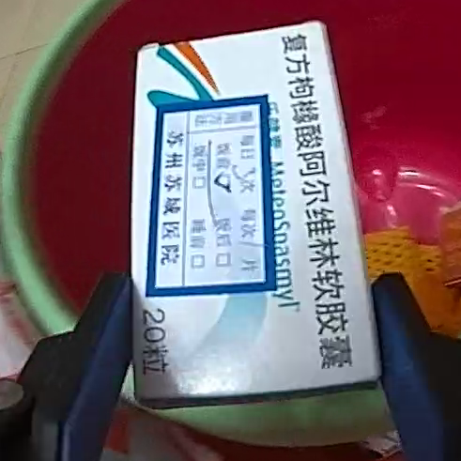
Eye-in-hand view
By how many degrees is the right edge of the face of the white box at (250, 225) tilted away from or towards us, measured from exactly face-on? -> 9° towards us
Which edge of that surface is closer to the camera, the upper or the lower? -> the lower edge
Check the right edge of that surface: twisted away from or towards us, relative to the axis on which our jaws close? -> towards us
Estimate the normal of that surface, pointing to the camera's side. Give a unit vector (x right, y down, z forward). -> (-0.17, -0.38, -0.91)
